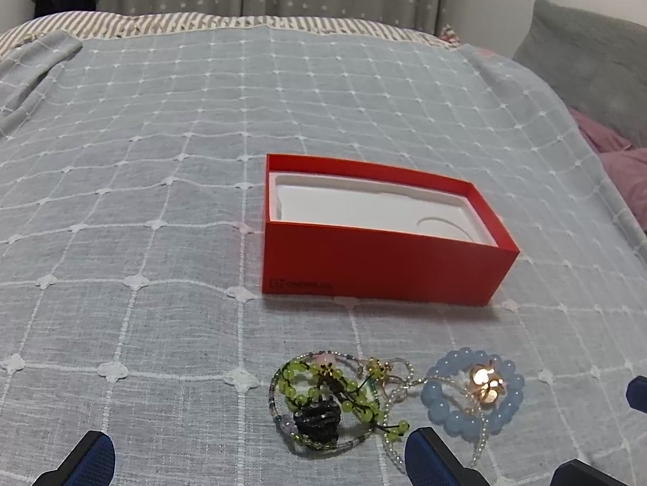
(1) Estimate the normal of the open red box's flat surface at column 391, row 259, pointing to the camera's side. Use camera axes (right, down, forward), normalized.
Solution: [0.10, 0.62, -0.78]
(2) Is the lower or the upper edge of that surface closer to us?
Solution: upper
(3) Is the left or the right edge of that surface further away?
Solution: right
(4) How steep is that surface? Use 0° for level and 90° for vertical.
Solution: 89°
